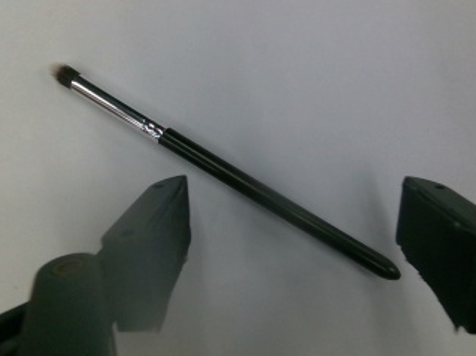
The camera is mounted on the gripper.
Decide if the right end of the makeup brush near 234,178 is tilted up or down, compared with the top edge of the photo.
down

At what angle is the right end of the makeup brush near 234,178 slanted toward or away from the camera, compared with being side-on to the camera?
toward by 10 degrees

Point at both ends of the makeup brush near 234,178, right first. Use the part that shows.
399,277 and 53,69

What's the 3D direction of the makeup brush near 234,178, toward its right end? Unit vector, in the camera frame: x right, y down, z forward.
(0.85, 0.51, -0.11)

